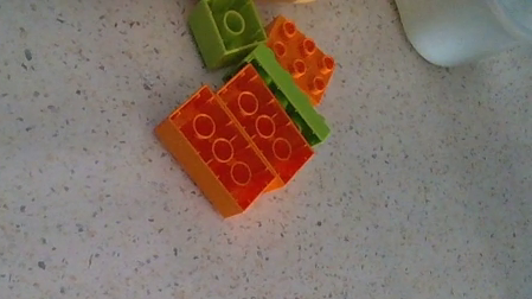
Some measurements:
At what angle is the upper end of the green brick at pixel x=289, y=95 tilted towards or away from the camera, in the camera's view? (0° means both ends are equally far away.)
towards by 8 degrees
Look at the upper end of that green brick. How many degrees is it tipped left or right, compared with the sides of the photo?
left by 37 degrees
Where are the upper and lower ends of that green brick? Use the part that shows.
x=254, y=48 and x=323, y=140
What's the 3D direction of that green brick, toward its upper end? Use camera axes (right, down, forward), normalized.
[-0.61, -0.77, -0.19]
